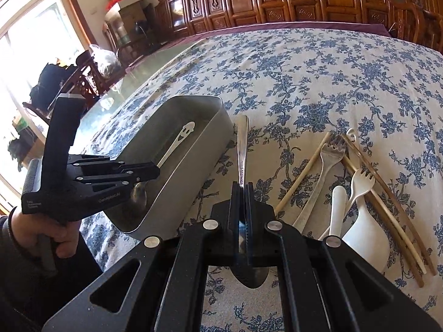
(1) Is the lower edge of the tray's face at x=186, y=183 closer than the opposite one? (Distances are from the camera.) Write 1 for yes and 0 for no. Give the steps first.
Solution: Normal (right, down, forward): x=0.82, y=0.24, z=-0.52
Result: 0
